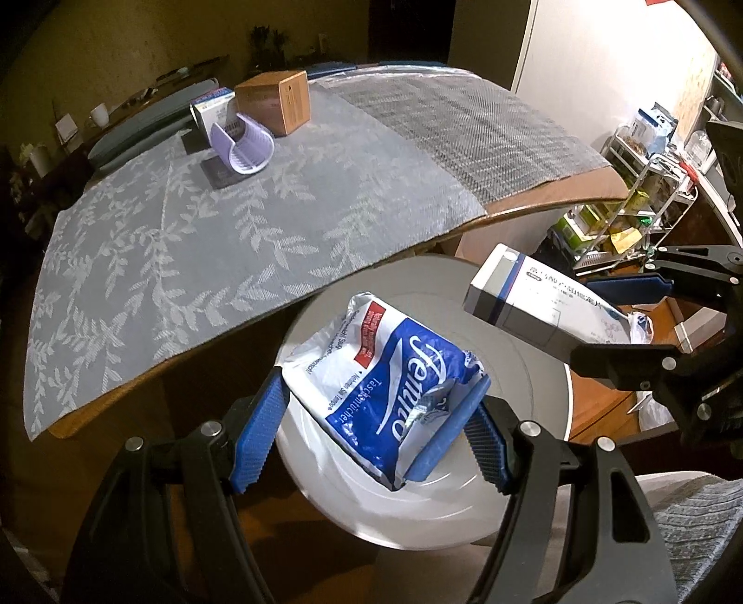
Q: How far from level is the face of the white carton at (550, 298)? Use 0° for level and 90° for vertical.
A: 16 deg
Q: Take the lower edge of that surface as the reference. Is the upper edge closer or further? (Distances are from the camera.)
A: further
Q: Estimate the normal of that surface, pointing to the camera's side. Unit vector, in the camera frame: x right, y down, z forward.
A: [0.01, -0.72, -0.70]
